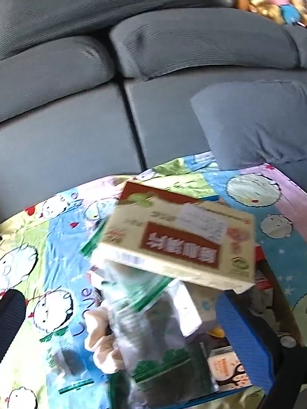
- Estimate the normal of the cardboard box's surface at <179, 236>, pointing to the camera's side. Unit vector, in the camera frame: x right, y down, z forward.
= (0.11, -0.62, -0.78)
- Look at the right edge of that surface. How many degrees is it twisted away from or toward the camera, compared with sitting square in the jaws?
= 0°
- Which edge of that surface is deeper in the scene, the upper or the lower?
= upper
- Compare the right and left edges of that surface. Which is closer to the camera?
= left
